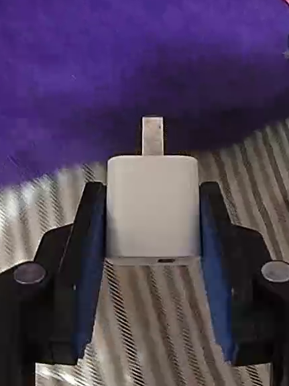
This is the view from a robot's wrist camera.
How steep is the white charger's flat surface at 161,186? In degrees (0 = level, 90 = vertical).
8°

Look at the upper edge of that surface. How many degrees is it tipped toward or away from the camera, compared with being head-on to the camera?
21° away

